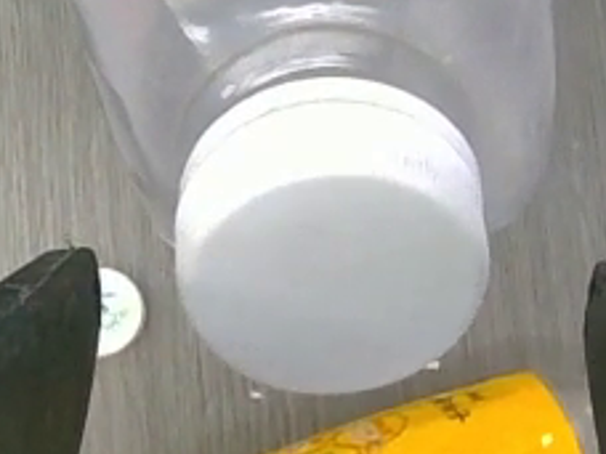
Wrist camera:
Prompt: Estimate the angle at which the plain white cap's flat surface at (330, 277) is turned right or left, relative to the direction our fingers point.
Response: 3° right

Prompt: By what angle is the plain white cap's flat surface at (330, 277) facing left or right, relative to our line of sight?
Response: 3° right

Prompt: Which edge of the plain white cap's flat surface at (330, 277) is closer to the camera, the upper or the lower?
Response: upper

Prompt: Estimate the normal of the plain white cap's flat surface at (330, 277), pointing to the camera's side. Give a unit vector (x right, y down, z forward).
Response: [0.02, 0.57, -0.82]

